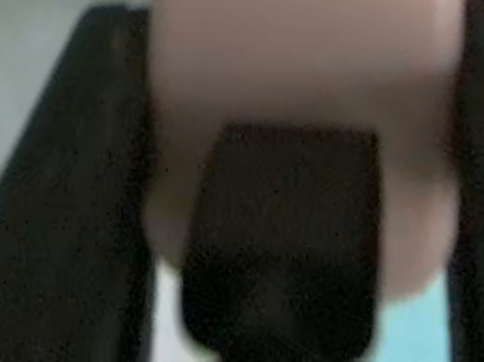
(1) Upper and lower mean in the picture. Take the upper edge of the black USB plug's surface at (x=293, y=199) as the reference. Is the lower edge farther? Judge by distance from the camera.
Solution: No
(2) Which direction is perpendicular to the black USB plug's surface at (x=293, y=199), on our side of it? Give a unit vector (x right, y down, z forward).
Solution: [-0.01, -0.80, -0.60]
